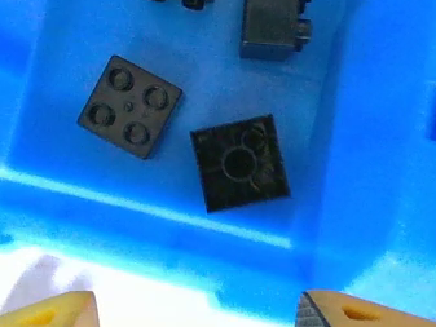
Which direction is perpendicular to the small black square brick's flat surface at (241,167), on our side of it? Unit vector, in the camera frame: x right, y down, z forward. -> (0.02, -0.04, -1.00)
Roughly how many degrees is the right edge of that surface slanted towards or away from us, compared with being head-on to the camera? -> away from us by 4 degrees
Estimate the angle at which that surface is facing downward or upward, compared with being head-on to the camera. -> upward by 2 degrees
